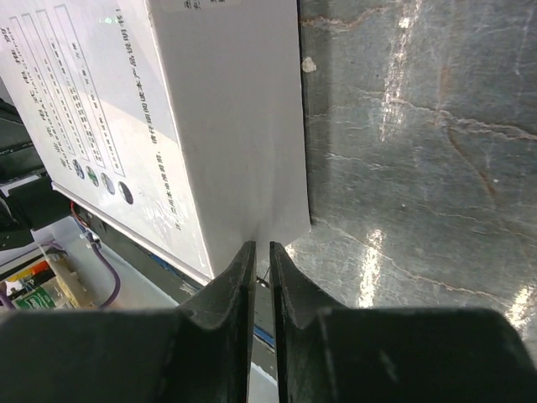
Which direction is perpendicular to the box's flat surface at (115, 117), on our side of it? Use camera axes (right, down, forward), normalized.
x=-0.64, y=0.44, z=-0.63
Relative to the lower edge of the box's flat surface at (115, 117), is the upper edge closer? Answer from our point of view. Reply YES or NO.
YES
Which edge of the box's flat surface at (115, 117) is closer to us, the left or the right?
The right edge.
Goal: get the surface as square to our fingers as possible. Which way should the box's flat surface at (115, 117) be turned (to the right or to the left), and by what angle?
Turn it 41° to the right.
